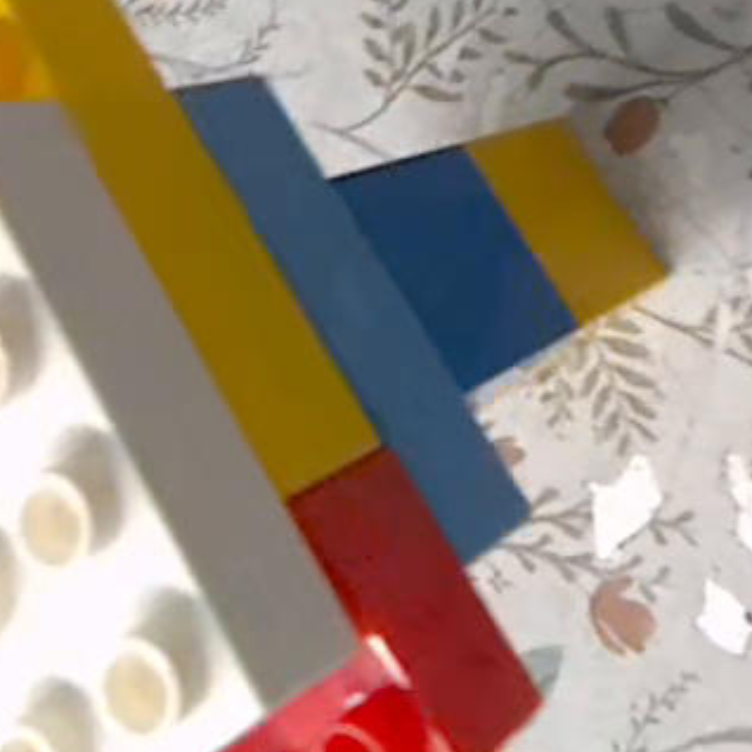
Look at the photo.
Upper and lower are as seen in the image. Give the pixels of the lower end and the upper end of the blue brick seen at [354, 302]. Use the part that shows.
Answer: [500, 538] and [210, 70]
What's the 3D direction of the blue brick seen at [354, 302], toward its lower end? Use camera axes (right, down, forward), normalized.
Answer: x=0.55, y=0.81, z=0.20
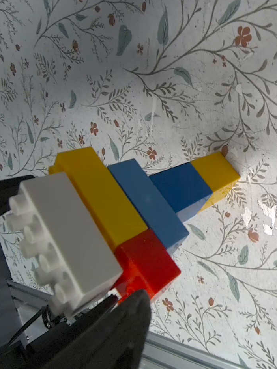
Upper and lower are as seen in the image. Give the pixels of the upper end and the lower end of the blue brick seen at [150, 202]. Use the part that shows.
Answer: [119, 159] and [179, 243]
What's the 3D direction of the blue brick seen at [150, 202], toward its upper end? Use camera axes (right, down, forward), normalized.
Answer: x=-0.55, y=-0.80, z=0.26
